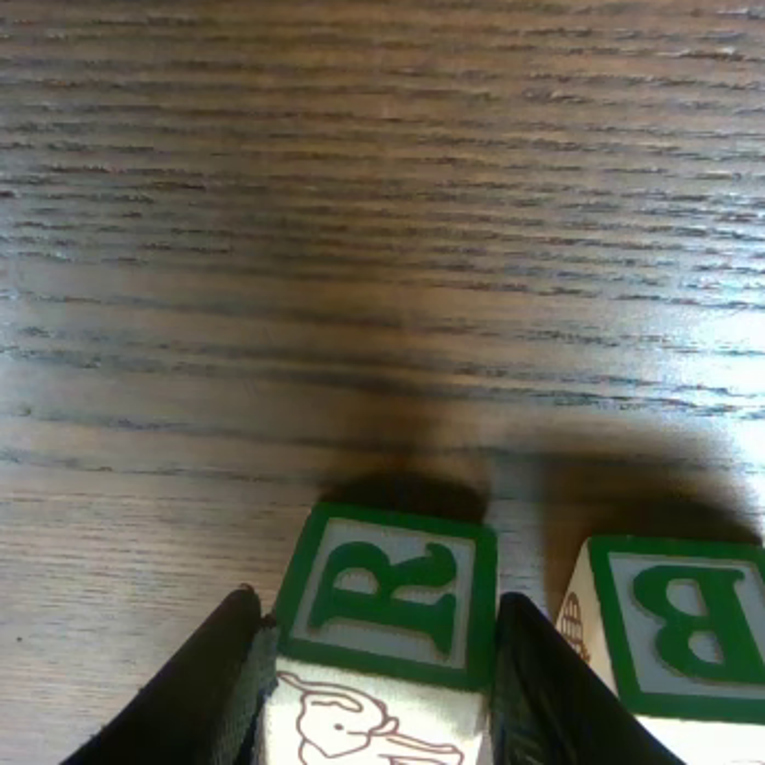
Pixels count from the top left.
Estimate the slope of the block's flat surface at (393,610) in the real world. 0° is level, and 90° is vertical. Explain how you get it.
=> Normal (right, down, forward): (0.05, -0.85, -0.53)
Up: (-0.06, 0.62, -0.78)
Result: 83°
